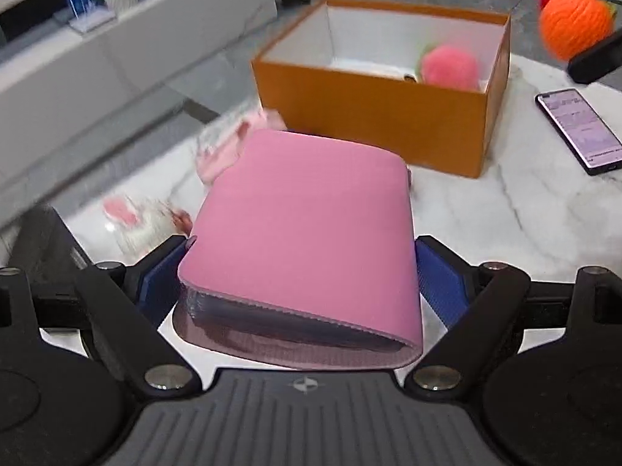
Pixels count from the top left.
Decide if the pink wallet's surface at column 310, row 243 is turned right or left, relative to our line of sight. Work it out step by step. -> Normal (right, down, forward): (0.13, -0.60, -0.79)
Result: Right.
